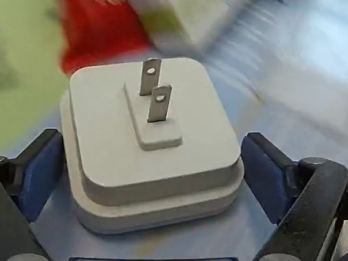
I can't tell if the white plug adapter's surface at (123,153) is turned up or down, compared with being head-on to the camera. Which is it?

up

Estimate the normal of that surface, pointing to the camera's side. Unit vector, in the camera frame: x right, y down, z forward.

(0.06, -0.60, -0.79)

